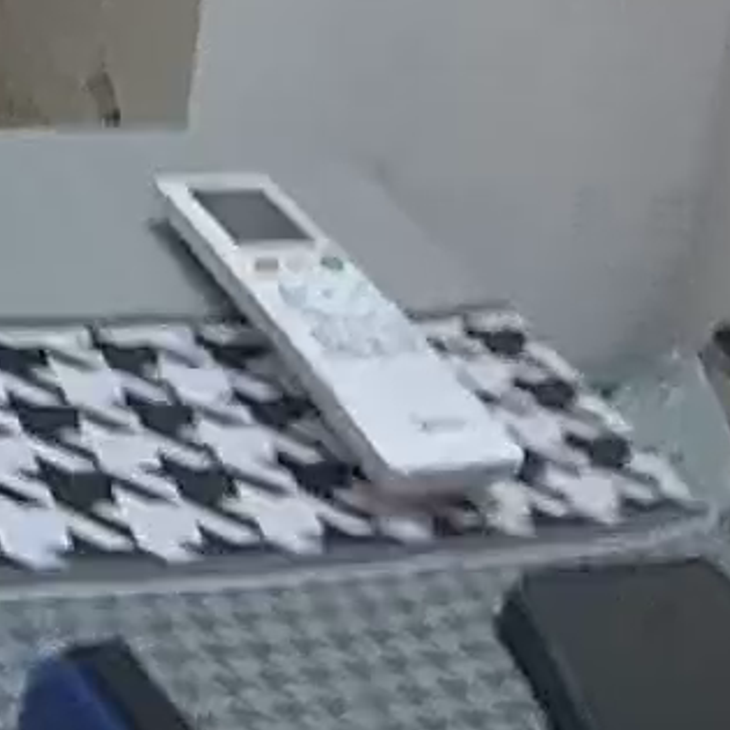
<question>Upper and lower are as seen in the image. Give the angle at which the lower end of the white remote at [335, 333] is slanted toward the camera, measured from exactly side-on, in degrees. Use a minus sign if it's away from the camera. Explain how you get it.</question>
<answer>Ends: lower [483, 512]; upper [176, 161]
Axis, upper to lower (right, down, forward): (0.48, 0.50, -0.72)
Result: 50</answer>
